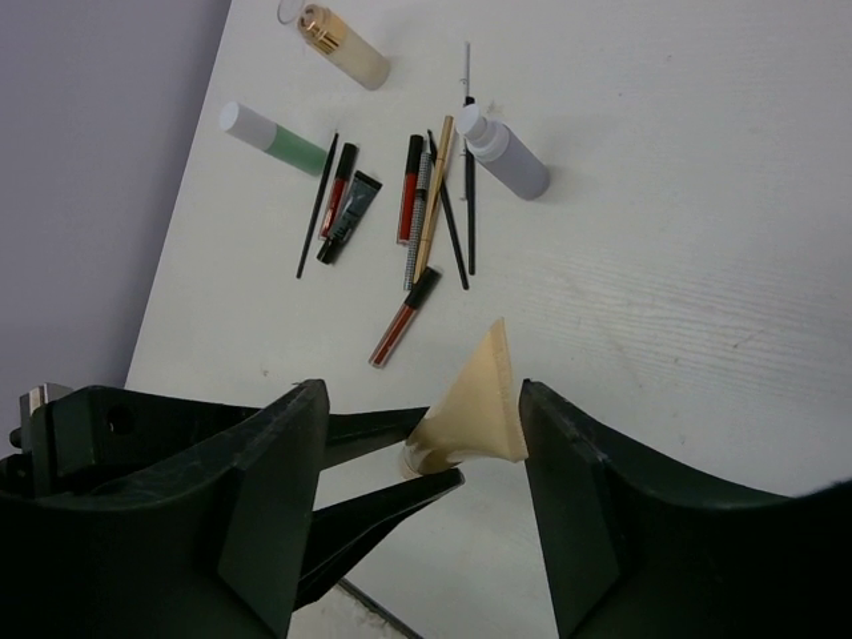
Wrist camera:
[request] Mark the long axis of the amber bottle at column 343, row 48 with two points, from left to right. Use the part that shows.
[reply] column 299, row 15 and column 385, row 79
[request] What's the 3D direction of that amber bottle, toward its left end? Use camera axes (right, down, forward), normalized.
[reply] x=-0.61, y=-0.15, z=-0.78
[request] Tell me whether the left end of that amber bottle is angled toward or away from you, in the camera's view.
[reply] toward
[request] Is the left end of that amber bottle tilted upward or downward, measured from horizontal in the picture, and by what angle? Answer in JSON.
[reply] {"direction": "up", "degrees": 37}
